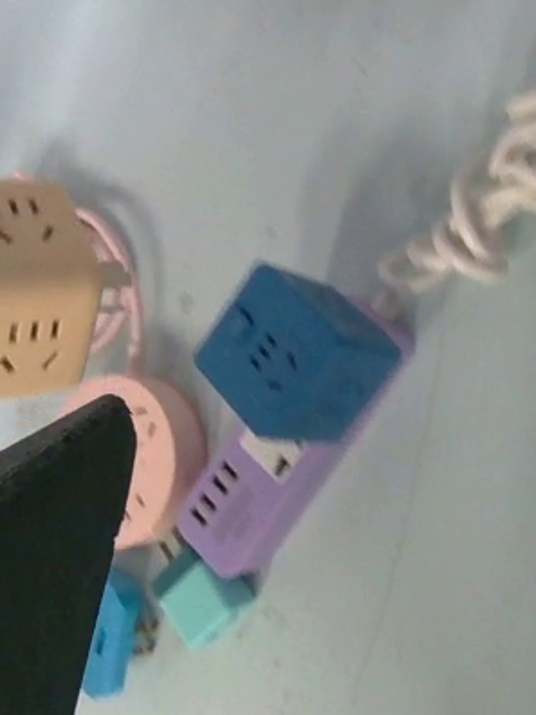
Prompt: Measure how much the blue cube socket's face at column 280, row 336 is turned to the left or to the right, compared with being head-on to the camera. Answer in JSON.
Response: {"direction": "left", "degrees": 33}

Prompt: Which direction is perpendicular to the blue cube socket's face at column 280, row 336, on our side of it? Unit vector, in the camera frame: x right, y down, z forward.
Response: x=-0.56, y=-0.11, z=-0.82

